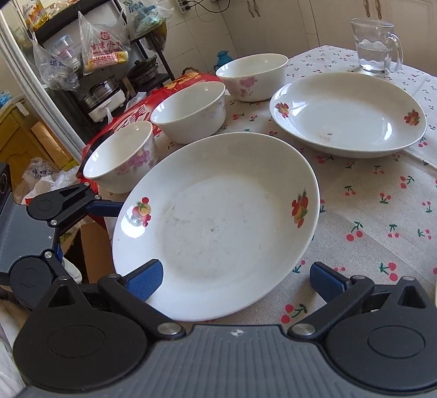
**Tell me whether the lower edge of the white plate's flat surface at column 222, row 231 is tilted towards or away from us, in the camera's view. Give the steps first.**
Normal (right, down, forward): (-0.35, -0.61, -0.71)
Result: towards us

